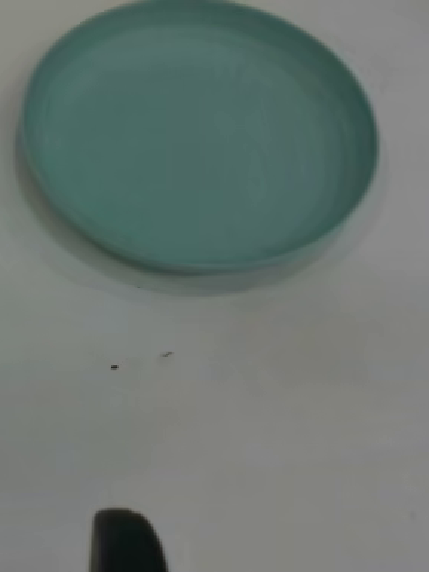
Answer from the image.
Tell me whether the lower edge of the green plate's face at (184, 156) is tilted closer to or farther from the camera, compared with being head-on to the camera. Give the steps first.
Normal (right, down, forward): (0.20, -0.50, -0.84)
Result: Closer
